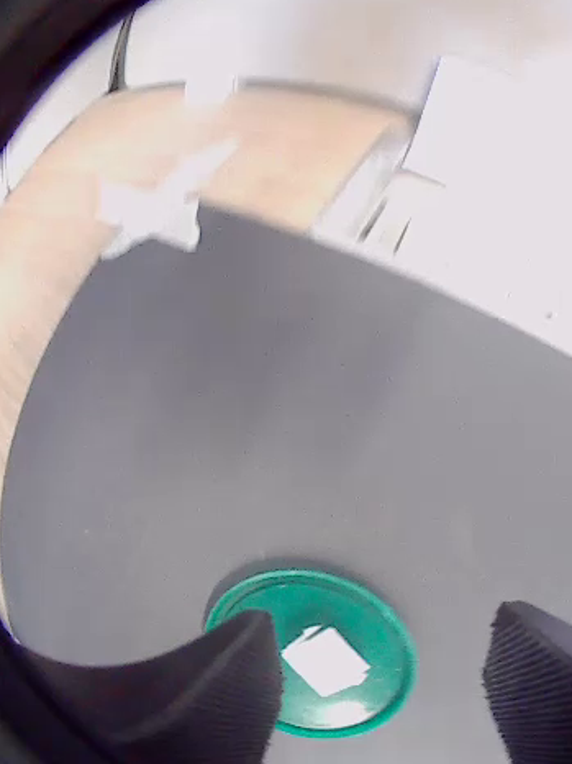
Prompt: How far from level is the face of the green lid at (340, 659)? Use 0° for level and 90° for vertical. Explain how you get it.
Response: Normal (right, down, forward): x=-0.04, y=-0.38, z=-0.92
Up: x=-0.03, y=-0.38, z=-0.92
Result: 0 degrees

